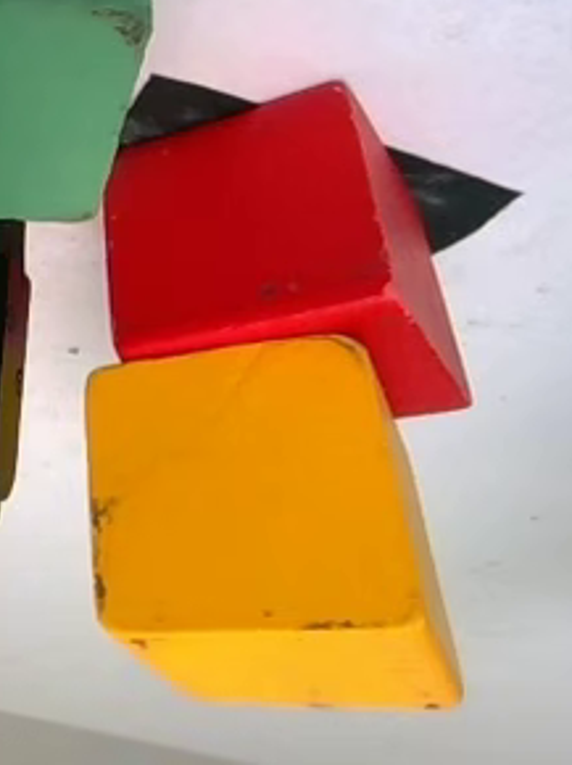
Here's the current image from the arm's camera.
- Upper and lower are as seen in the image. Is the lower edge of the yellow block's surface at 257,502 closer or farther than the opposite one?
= Closer
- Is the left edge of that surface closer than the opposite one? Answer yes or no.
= No
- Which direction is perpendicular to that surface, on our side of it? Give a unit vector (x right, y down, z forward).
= x=-0.20, y=-0.40, z=-0.90
